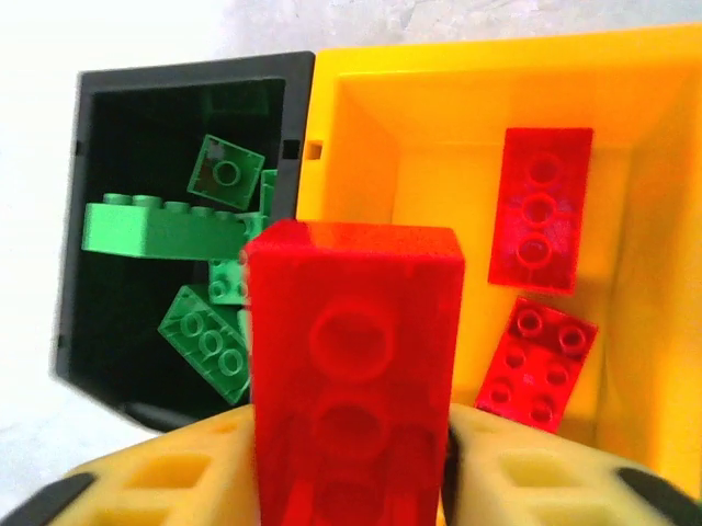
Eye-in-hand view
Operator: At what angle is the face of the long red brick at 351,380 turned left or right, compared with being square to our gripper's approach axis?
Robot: 2 degrees left
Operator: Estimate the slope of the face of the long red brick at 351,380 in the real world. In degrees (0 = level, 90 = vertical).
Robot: 27 degrees
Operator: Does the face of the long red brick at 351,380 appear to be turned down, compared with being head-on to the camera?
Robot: yes
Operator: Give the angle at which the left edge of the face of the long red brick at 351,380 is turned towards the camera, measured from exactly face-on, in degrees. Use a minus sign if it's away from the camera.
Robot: -2
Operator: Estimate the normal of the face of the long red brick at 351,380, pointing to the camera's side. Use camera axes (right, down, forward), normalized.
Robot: x=-0.04, y=0.30, z=-0.95
